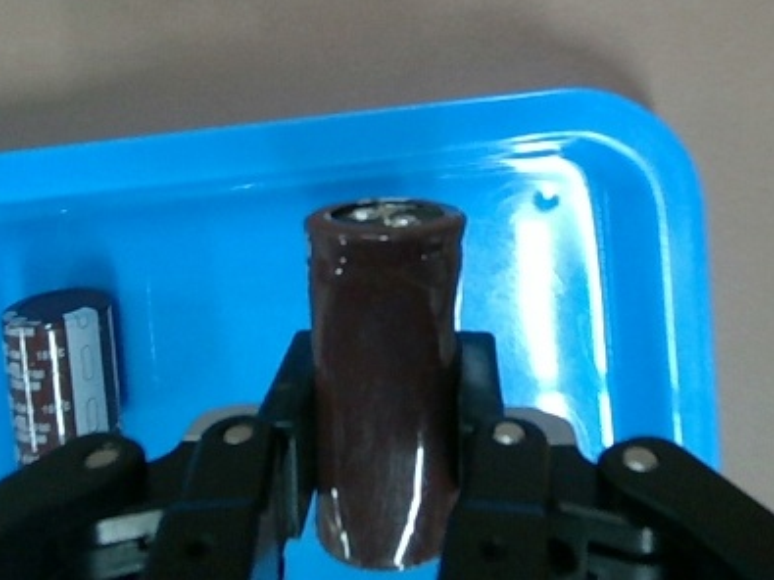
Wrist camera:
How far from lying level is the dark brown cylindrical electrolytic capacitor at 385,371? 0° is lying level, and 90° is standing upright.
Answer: 7 deg
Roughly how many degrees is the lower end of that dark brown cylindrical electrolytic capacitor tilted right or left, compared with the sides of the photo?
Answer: right by 1 deg
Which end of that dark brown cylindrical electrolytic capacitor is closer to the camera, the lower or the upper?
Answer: upper
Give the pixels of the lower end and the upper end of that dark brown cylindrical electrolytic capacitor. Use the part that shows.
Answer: 387,569 and 382,198
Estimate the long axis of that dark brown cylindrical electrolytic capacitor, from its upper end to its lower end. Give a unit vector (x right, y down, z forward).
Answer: [0.02, 0.97, 0.24]
